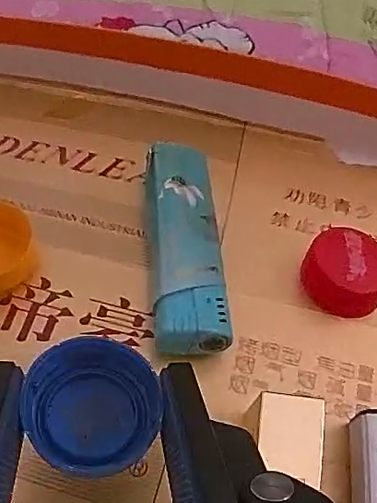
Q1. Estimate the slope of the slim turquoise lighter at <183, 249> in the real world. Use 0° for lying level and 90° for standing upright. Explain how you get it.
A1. Ends: upper <173, 141>; lower <192, 356>
Axis, lower to upper (right, down, forward): (-0.07, -0.78, 0.62)
Up: (0.11, -0.61, -0.79)
Result: 2 degrees

